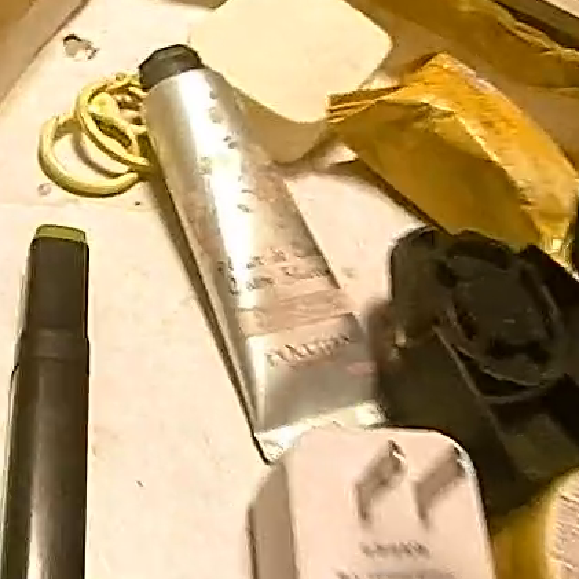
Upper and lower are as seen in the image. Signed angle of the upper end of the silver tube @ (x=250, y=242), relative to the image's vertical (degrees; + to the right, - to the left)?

-24

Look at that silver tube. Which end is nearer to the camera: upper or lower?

lower

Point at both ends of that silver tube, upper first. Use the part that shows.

(x=159, y=50) and (x=335, y=439)

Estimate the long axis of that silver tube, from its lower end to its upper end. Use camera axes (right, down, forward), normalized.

[-0.39, -0.87, 0.29]

